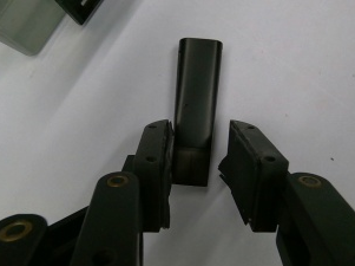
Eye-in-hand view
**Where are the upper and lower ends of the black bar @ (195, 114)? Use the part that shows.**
(200, 39) and (190, 185)

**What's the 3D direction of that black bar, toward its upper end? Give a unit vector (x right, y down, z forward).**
x=0.07, y=-1.00, z=0.00

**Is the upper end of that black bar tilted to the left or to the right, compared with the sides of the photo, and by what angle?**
4 deg right

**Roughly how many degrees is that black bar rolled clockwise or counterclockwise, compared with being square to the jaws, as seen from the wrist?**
4 deg CW

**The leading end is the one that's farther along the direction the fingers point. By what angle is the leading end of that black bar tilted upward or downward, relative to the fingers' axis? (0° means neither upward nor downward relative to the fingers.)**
75 deg up

